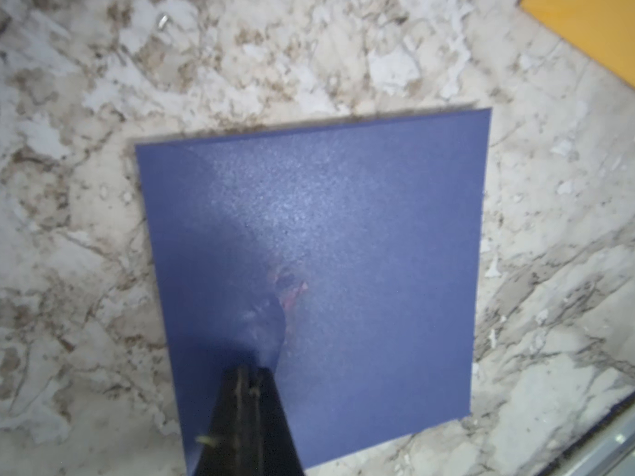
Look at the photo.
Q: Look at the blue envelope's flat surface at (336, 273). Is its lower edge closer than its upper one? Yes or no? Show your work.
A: Normal (right, down, forward): [0.44, 0.25, -0.86]
Result: no
